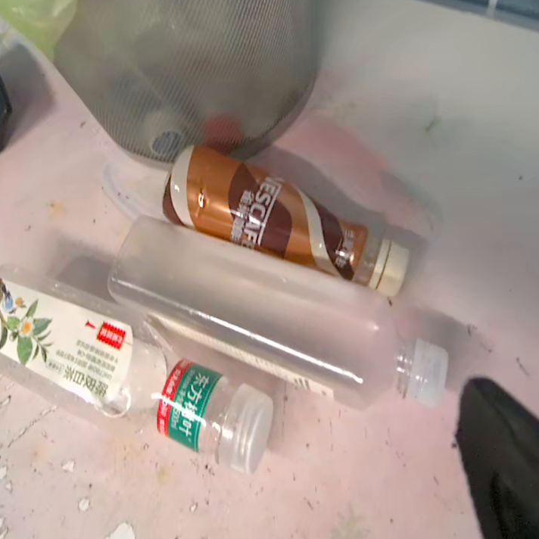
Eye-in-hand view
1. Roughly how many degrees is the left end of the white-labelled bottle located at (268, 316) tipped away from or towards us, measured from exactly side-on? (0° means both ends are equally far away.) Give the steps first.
Ends: left (117, 253); right (443, 390)
Axis, right to left (right, down, forward): x=-0.93, y=-0.30, z=0.22
Result: Away from us by 13 degrees
